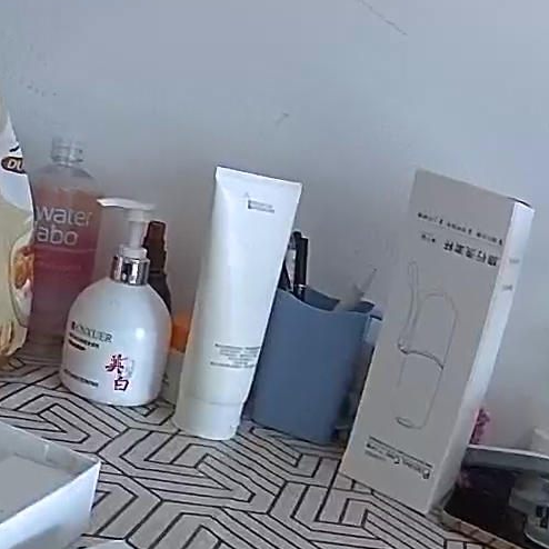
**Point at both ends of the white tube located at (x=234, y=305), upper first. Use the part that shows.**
(x=263, y=174) and (x=202, y=436)

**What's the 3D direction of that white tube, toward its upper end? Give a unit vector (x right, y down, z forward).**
x=0.24, y=-0.97, z=-0.09

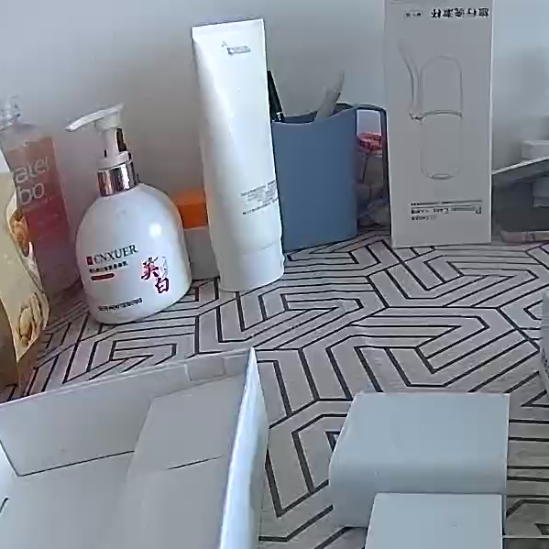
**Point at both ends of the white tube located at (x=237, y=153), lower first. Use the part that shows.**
(x=253, y=288) and (x=229, y=20)

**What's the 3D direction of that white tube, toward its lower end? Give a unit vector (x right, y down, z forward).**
x=0.16, y=0.95, z=0.27

